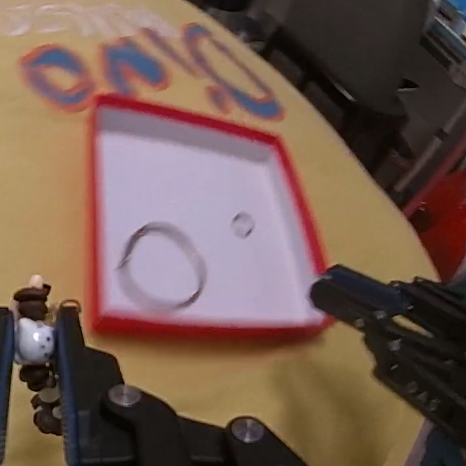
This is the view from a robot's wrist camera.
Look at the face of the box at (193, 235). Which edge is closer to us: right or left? left
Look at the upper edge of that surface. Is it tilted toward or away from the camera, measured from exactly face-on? away
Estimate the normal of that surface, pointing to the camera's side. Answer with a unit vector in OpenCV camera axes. [0.51, -0.53, -0.68]
